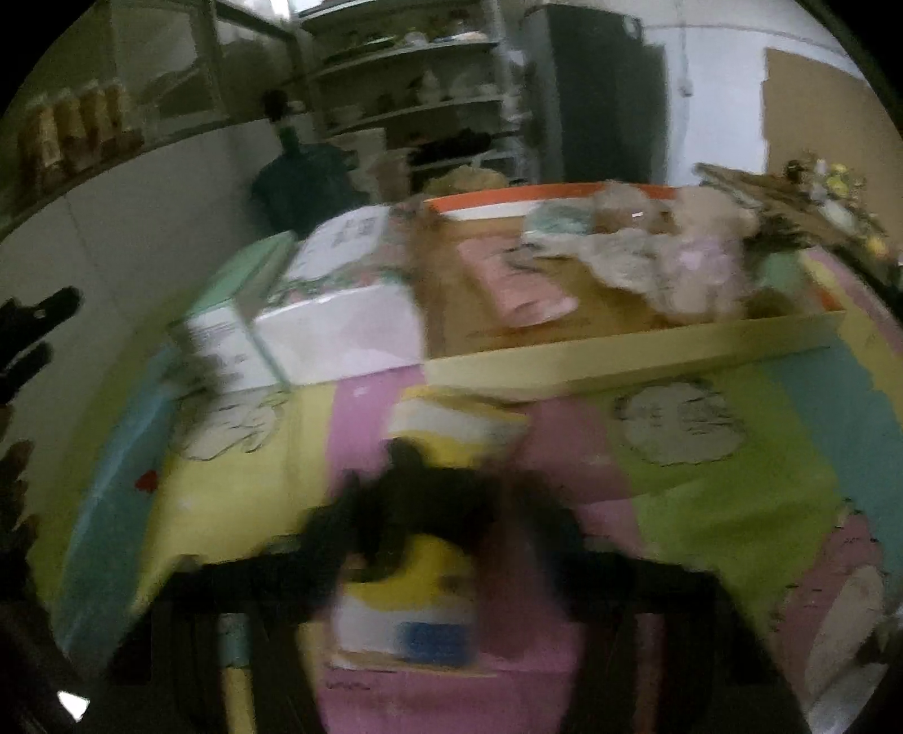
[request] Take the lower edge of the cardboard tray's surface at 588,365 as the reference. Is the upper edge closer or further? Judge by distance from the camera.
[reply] closer
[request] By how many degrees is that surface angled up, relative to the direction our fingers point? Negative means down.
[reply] -33
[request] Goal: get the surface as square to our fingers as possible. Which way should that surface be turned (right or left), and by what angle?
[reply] turn it 4° left
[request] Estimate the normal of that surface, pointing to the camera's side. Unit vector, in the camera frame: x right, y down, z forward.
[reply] (0.07, 0.71, -0.70)
